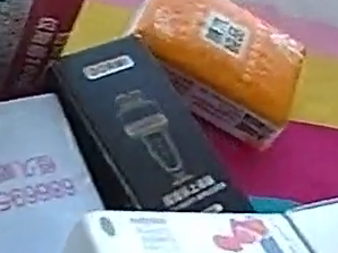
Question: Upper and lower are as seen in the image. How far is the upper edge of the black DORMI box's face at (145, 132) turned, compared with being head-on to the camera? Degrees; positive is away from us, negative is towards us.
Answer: 33

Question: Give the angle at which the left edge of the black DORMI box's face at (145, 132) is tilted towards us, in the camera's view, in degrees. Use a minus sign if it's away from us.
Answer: 25

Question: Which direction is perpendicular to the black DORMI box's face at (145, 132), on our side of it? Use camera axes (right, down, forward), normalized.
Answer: [0.39, -0.51, -0.77]

